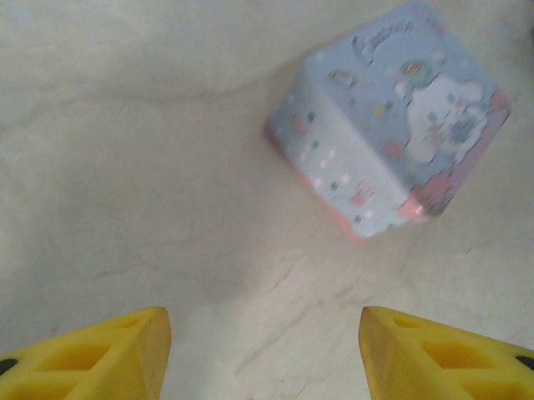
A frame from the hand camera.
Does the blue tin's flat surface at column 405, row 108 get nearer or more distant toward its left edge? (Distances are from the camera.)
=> nearer
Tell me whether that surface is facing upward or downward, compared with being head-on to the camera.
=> up
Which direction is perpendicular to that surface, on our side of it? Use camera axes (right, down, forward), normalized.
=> (0.39, -0.32, -0.86)
